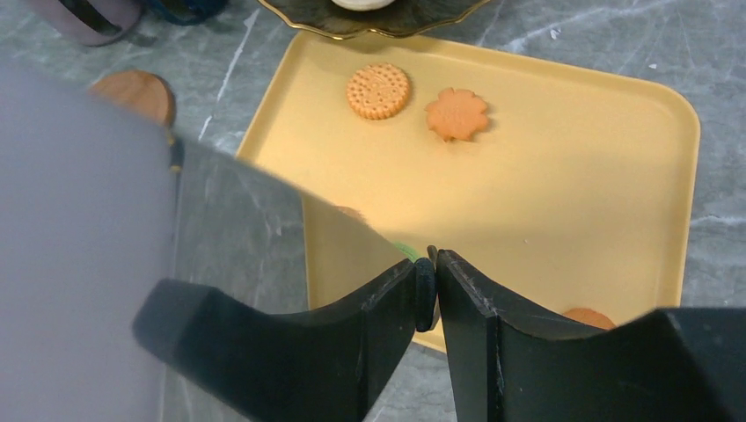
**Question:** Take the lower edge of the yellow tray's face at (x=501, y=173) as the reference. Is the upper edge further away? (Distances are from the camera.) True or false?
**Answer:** true

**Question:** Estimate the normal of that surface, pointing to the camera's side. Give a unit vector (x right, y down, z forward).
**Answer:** [-0.13, -0.30, -0.95]

